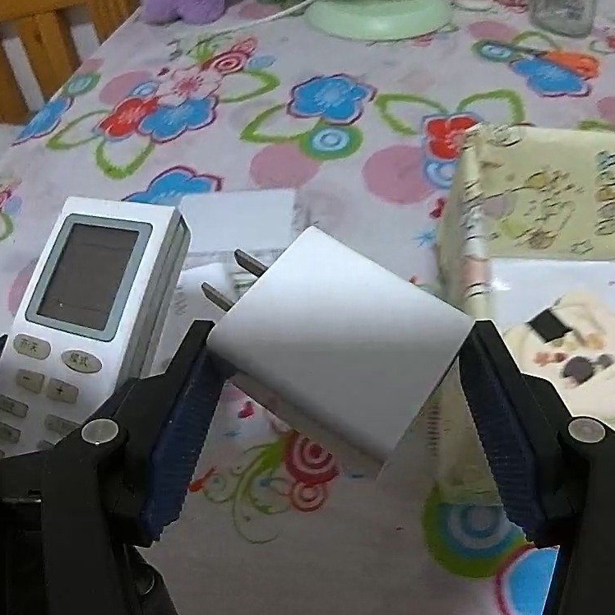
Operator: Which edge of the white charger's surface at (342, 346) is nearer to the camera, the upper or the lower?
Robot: lower
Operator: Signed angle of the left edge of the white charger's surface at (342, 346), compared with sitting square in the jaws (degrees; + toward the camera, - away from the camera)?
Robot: 0
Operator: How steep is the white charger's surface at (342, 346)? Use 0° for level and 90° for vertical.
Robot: 8 deg
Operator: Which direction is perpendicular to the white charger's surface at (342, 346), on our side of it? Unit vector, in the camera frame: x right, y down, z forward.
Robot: (-0.06, -0.45, -0.89)
